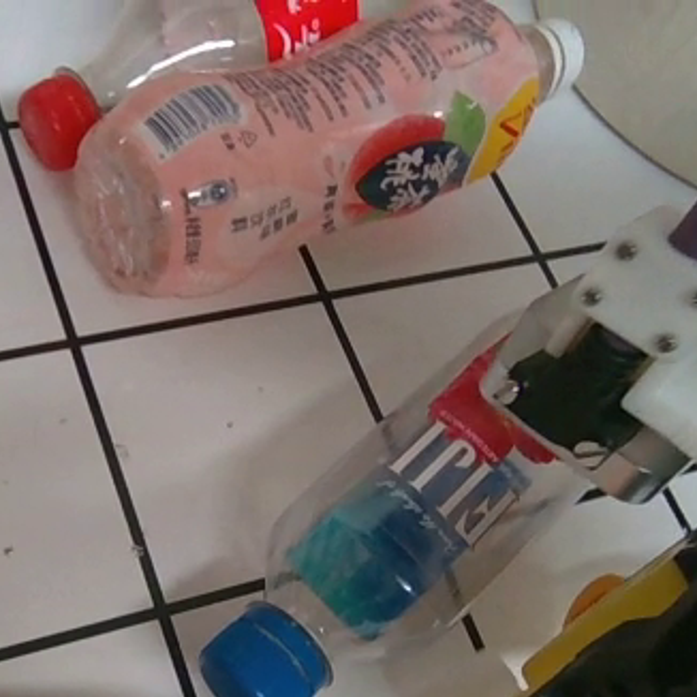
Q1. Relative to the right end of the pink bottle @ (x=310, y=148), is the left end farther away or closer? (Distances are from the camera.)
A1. Closer.

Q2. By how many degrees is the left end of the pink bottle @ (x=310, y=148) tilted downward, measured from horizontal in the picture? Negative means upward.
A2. 18

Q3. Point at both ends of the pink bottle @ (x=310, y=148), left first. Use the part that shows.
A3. (x=81, y=224) and (x=583, y=57)

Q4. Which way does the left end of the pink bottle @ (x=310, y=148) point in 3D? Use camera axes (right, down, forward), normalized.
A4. (-0.76, 0.31, -0.58)

